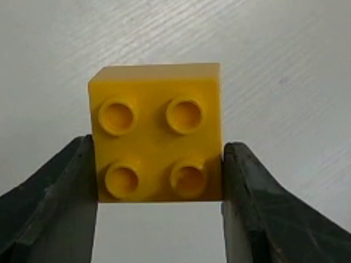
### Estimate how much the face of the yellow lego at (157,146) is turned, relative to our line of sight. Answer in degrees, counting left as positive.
6

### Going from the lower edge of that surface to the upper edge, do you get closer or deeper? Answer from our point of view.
closer

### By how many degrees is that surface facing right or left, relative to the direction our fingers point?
4 deg left

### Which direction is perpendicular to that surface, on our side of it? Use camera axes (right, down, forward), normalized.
[-0.07, 0.26, -0.96]

